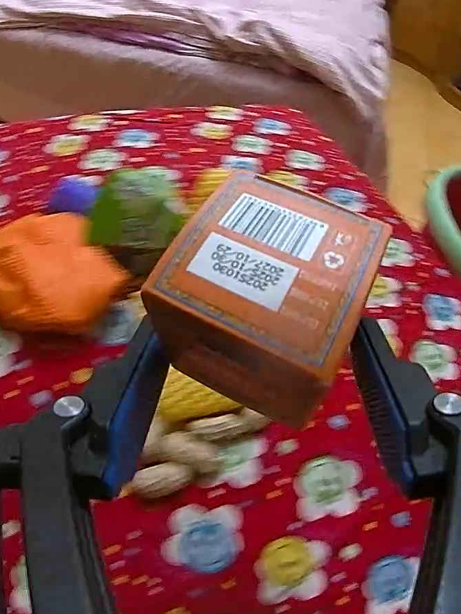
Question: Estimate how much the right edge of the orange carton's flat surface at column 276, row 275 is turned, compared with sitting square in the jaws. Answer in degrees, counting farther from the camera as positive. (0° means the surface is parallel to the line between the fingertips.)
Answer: -2

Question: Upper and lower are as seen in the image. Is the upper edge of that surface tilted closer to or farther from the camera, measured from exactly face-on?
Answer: Farther

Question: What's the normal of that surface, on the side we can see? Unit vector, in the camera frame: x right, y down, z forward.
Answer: [-0.09, -0.44, -0.89]

